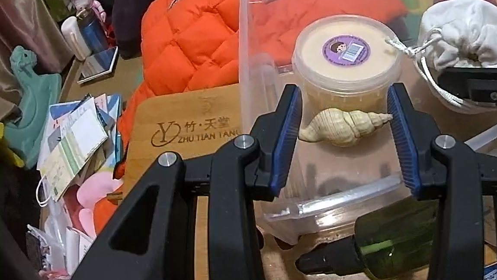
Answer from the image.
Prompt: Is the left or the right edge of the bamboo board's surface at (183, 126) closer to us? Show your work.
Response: Normal (right, down, forward): x=-0.26, y=-0.50, z=-0.82
Result: the right edge

